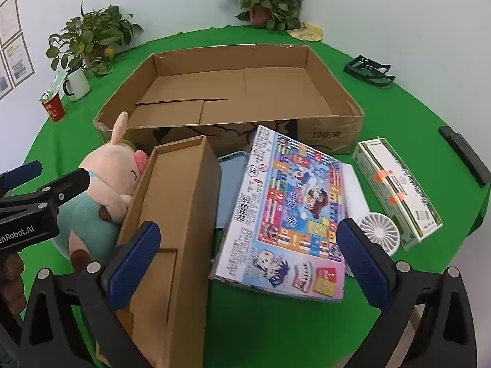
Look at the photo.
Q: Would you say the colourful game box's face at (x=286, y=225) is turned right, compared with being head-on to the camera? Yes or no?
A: yes
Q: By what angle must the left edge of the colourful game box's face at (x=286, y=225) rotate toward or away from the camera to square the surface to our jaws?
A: turn it 20° away from the camera
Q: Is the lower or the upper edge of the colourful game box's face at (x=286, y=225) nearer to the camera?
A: the lower edge
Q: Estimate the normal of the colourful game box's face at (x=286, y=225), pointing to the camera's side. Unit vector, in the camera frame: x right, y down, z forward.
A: x=0.33, y=-0.47, z=-0.82
